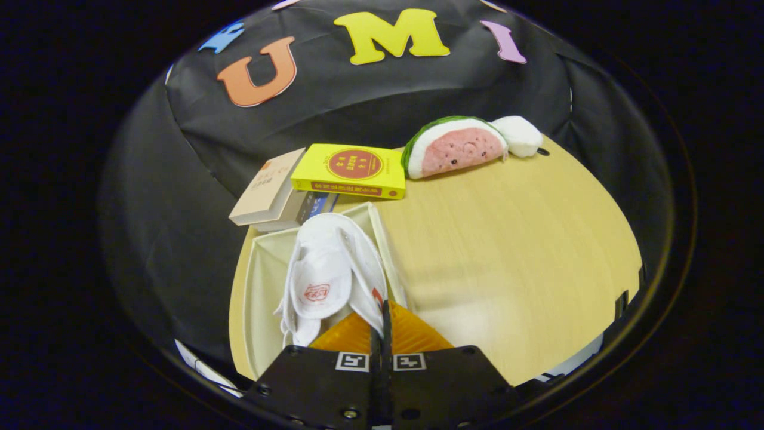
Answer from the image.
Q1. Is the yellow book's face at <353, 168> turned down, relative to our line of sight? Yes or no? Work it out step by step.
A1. Normal (right, down, forward): x=0.12, y=-0.58, z=-0.81
Result: No.

